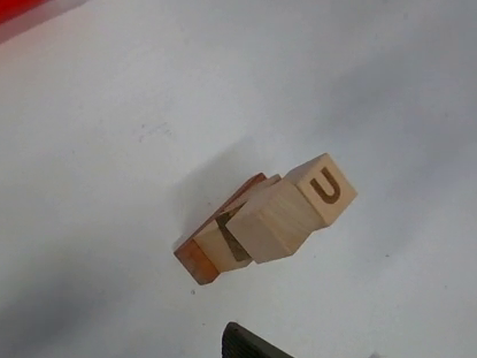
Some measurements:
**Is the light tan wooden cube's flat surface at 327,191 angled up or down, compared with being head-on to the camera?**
Up.

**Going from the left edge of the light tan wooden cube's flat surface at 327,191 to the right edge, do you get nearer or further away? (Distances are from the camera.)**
Further away.

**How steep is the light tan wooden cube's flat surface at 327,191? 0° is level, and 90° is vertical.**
1 degree.

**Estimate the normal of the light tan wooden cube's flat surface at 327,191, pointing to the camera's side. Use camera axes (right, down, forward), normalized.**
[0.55, -0.32, -0.77]

